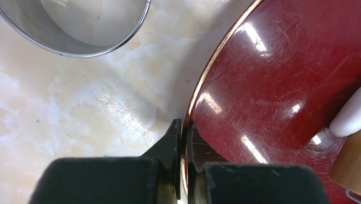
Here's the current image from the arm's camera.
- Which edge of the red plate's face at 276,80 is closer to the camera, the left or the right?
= Left.
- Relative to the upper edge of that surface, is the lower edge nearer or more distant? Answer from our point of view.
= More distant.
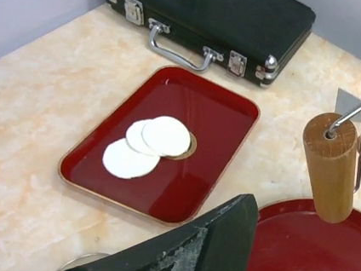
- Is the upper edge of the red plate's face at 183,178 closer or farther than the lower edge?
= Farther.
